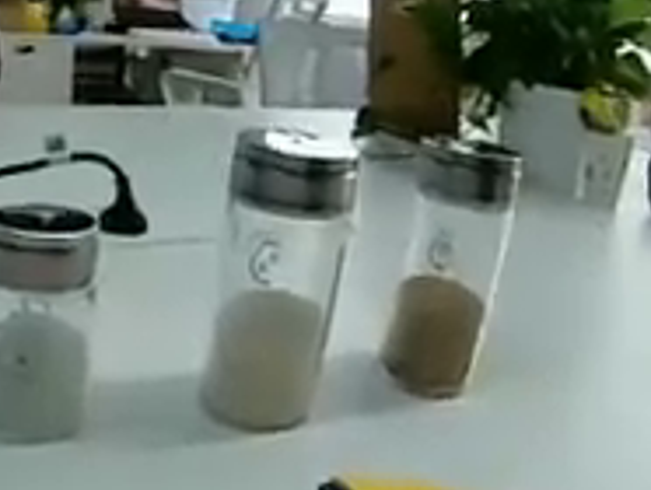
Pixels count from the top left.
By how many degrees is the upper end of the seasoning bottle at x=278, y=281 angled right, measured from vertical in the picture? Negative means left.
8
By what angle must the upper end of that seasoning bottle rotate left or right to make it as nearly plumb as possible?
turn it 2 degrees right
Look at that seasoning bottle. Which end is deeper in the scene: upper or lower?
lower
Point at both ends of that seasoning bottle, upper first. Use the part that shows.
x=294, y=131 and x=252, y=430
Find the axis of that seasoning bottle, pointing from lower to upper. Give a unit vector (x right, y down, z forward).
(0.13, -0.95, -0.28)
